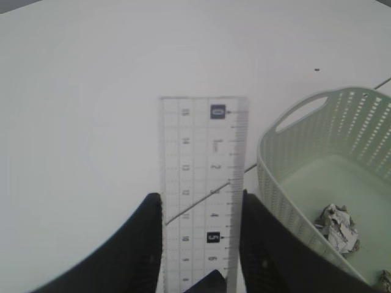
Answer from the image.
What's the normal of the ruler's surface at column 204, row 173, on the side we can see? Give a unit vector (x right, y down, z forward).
(0.06, 0.32, -0.94)

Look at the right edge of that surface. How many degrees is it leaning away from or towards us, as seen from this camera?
5° away

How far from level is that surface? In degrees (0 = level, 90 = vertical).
56°

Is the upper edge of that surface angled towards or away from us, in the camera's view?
Towards

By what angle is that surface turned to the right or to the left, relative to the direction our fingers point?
4° right

